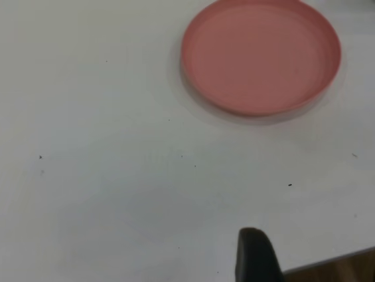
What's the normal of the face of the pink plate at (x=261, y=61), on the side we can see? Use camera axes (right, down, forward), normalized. (-0.02, -0.50, -0.87)
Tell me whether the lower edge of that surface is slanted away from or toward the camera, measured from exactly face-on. Toward the camera.
